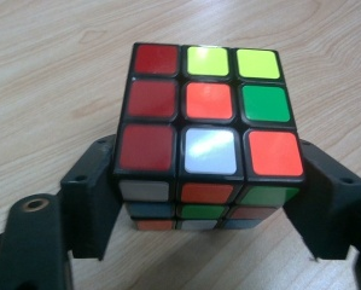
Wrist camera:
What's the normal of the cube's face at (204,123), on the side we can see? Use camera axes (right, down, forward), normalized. [0.06, -0.42, -0.90]
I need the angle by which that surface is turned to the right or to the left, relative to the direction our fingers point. to the right by 3 deg
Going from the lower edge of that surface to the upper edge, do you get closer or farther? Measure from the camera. farther
